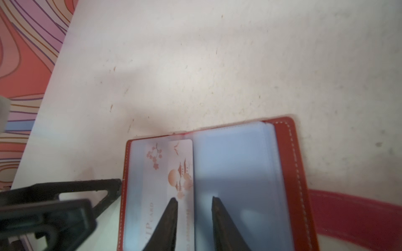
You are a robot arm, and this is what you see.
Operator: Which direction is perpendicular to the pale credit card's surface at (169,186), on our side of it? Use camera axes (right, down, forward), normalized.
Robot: [-0.43, -0.19, -0.88]
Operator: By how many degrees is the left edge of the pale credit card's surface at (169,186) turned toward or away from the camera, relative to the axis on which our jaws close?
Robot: away by 29 degrees
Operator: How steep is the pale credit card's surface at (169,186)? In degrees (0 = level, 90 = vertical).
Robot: 2 degrees
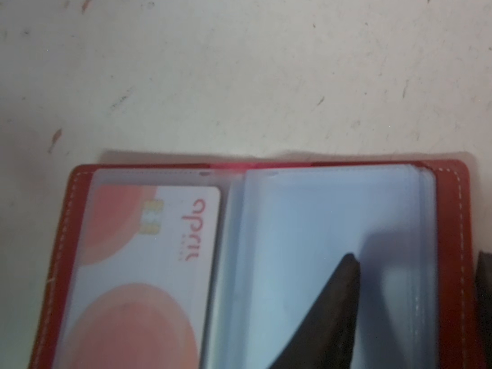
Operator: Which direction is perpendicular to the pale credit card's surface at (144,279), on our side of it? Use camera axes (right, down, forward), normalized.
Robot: [-0.58, 0.01, -0.81]
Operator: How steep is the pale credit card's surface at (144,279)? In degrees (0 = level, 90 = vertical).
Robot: 2 degrees
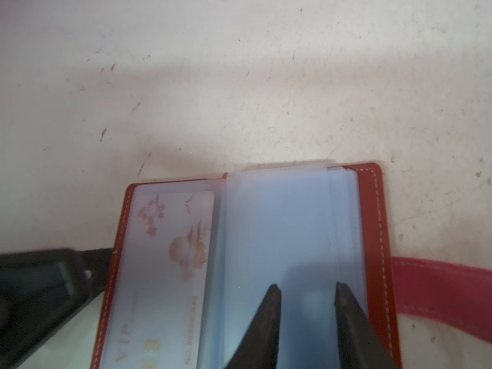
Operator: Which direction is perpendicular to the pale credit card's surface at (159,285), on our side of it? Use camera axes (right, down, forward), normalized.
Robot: [-0.46, -0.22, -0.86]
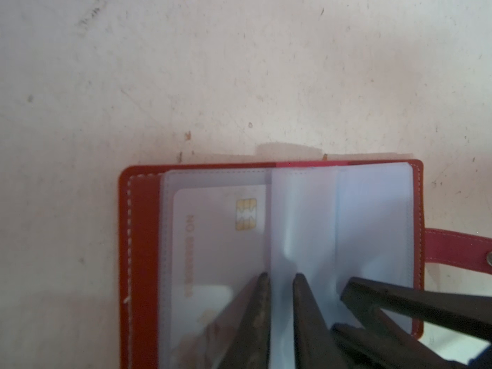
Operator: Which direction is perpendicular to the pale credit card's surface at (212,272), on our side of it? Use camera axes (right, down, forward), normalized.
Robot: [0.30, 0.13, -0.95]
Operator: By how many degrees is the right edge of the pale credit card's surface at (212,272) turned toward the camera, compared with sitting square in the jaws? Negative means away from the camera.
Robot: -25
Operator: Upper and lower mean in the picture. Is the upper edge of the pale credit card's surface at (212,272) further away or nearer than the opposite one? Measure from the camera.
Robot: nearer
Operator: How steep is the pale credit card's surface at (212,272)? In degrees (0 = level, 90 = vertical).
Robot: 1 degree
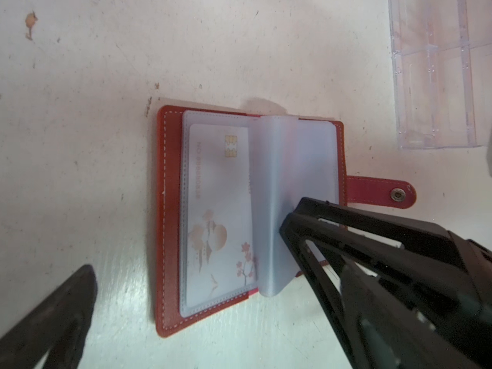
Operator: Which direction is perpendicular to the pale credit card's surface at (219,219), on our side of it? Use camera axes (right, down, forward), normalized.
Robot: [0.64, 0.12, -0.76]
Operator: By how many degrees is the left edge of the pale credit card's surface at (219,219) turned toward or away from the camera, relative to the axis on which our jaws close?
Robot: toward by 33 degrees
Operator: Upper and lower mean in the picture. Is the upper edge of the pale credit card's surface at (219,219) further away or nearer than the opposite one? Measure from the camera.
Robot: nearer
